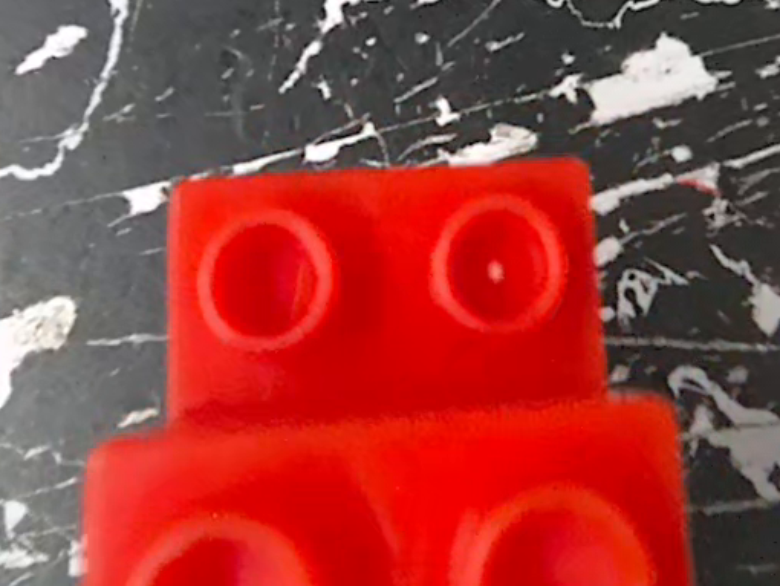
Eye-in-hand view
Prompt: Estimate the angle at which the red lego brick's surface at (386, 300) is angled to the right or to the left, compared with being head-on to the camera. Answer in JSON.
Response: {"direction": "left", "degrees": 2}

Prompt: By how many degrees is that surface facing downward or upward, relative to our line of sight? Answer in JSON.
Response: {"direction": "up", "degrees": 2}

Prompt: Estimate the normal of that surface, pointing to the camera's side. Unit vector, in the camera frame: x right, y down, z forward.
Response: (-0.02, -0.04, -1.00)

